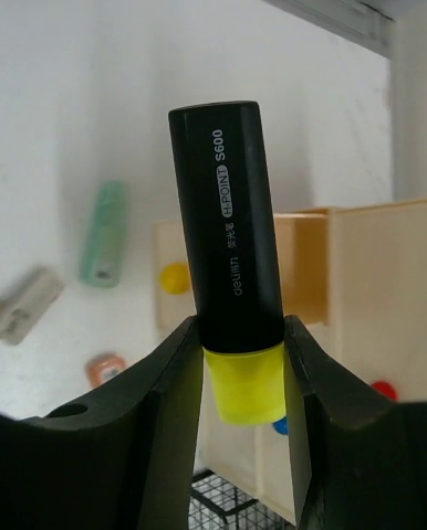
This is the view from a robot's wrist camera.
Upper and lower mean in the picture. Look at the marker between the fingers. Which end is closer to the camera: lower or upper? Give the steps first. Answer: Ends: upper (208, 104); lower (256, 424)
Axis, lower to upper (right, down, forward): x=-0.15, y=-0.93, z=-0.32
Result: upper
